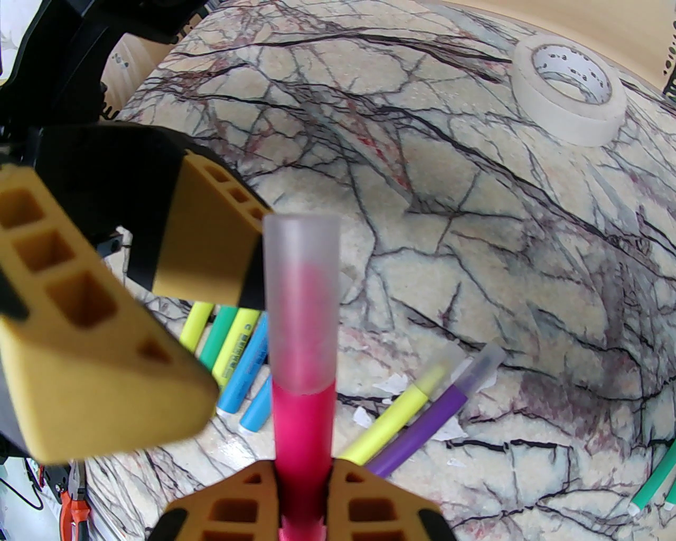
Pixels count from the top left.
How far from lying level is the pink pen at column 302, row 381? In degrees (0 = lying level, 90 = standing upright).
29 deg
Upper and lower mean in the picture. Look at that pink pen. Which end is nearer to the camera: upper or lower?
the upper end
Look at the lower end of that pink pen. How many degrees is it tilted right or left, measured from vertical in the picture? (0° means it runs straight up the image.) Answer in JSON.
{"direction": "right", "degrees": 1}
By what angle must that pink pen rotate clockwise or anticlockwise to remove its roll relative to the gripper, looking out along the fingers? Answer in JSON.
{"turn": "none", "degrees": 0}
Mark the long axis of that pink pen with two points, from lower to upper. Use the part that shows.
column 304, row 540 and column 301, row 214
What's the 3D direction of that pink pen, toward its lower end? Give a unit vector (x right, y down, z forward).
x=-0.01, y=0.98, z=0.22
